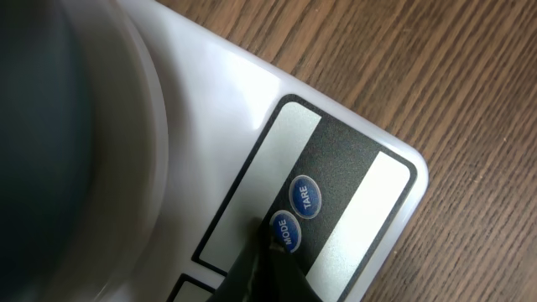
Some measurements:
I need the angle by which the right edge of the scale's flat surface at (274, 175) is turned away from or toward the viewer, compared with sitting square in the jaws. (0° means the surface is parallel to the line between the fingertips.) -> Away by 1°
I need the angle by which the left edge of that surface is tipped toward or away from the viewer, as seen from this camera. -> Toward by 2°
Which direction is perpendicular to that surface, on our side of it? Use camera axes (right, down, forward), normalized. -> x=0.01, y=0.05, z=-1.00
